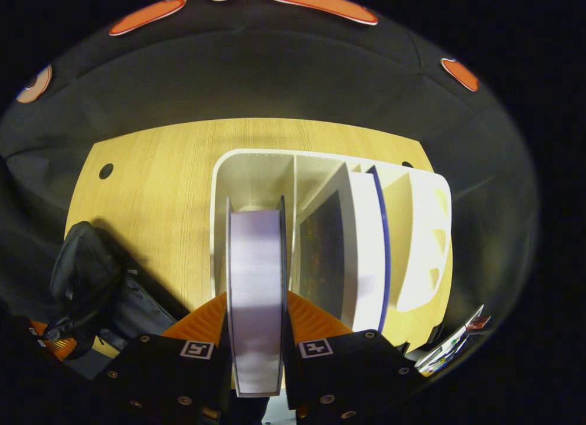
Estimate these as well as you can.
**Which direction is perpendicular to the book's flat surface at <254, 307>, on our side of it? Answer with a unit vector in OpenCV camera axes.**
(0.17, -0.38, -0.91)

